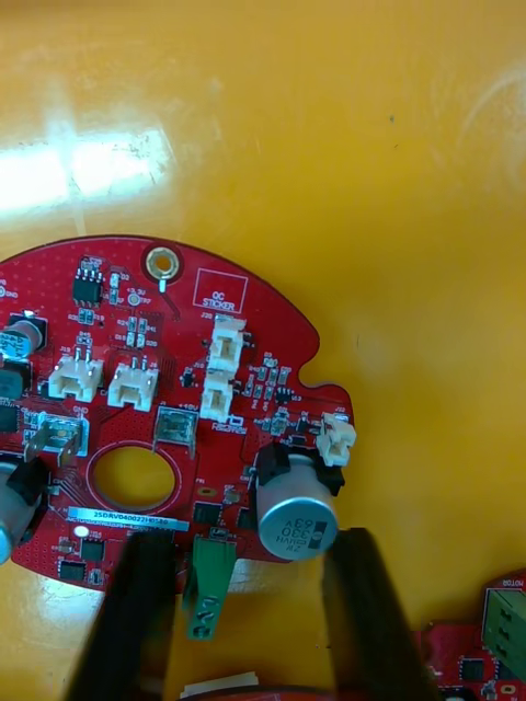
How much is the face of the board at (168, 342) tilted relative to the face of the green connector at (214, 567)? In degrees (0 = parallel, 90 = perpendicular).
59 deg
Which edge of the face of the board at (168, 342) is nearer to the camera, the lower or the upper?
upper
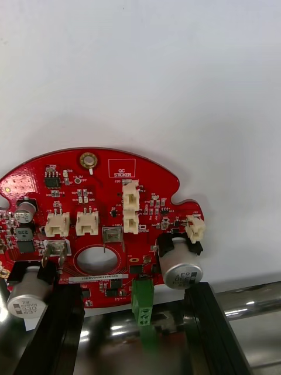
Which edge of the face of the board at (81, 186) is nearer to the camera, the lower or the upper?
upper
